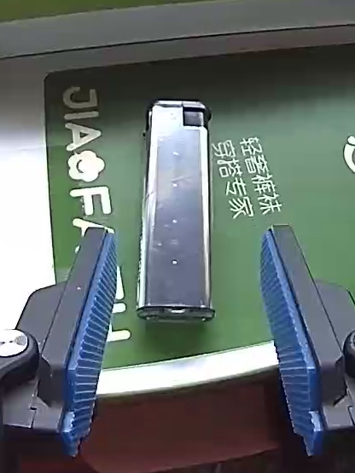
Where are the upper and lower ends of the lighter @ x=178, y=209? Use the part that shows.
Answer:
x=182, y=99 and x=174, y=319
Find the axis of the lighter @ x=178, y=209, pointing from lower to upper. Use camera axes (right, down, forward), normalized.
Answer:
(0.03, -0.90, 0.43)
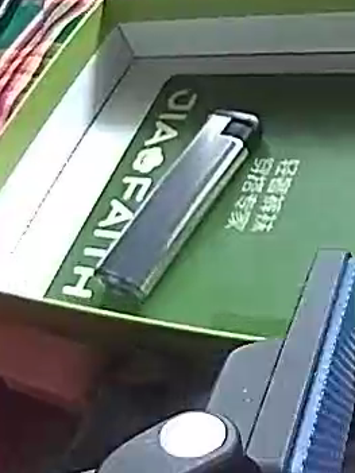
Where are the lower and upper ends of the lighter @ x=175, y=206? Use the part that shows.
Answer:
x=107, y=305 and x=245, y=107
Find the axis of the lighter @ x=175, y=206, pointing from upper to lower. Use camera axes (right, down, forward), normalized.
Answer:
(-0.53, 0.77, -0.35)
